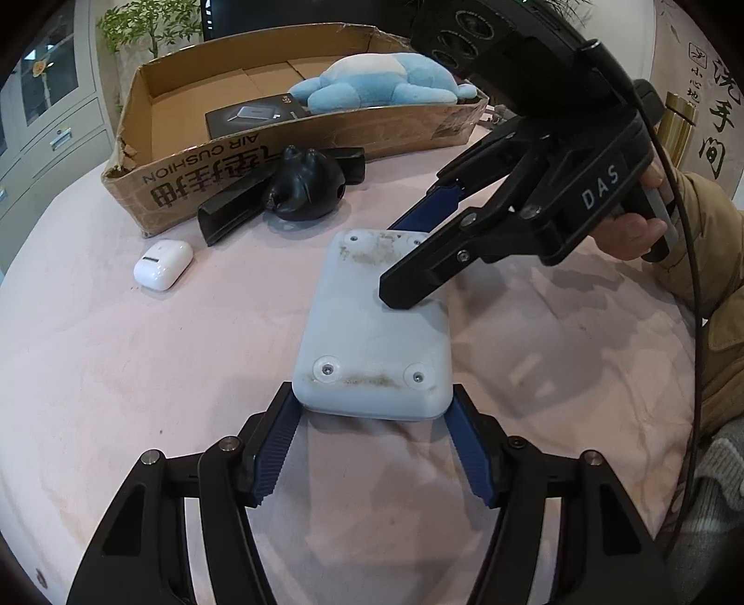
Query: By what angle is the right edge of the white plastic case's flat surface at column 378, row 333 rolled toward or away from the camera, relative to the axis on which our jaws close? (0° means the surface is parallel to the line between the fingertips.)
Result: 3 deg toward
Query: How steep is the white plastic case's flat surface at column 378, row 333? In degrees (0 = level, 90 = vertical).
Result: 5 deg
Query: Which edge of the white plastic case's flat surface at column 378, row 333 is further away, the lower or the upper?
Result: upper
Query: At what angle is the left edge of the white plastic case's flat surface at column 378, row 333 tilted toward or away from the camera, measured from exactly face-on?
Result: 1 deg away
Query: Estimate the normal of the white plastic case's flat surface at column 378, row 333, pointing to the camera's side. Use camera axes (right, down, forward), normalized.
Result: (-0.03, -0.57, -0.82)
